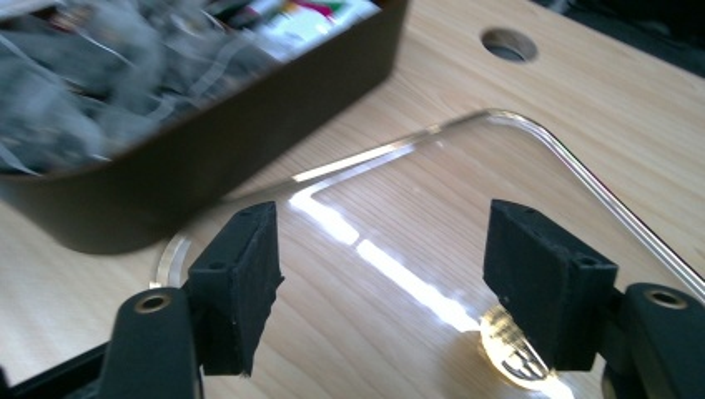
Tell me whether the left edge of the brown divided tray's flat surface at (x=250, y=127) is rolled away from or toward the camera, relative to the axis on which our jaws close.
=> Toward the camera
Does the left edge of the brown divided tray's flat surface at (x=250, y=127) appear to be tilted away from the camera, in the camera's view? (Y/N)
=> N
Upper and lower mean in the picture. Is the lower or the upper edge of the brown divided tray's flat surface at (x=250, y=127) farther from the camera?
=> The lower edge
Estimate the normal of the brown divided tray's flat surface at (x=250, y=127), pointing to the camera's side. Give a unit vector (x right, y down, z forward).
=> (0.75, 0.59, -0.30)
